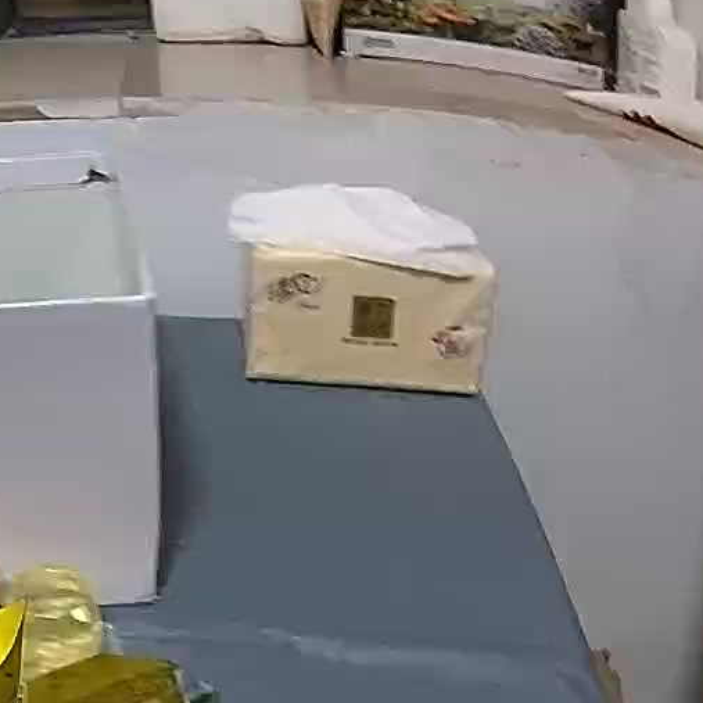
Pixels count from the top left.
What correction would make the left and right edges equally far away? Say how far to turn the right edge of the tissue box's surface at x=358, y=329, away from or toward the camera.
Turn it toward the camera by 9 degrees

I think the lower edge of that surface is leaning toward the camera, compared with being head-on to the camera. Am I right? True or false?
False

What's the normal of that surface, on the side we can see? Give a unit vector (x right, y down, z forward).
(0.12, 0.45, -0.88)

